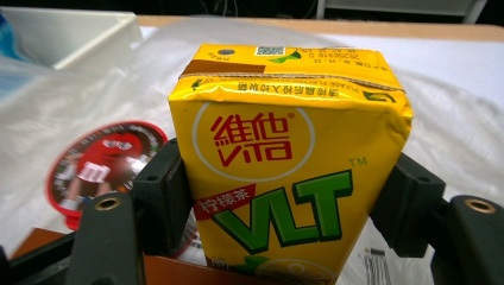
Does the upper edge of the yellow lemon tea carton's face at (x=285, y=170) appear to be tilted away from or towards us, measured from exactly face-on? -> towards us
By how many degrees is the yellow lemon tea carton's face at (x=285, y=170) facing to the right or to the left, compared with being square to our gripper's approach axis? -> 4° to the left
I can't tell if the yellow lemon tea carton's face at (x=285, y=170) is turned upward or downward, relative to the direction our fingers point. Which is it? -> downward
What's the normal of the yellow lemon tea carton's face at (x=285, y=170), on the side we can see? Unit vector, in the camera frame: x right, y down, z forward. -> x=-0.06, y=0.59, z=-0.81
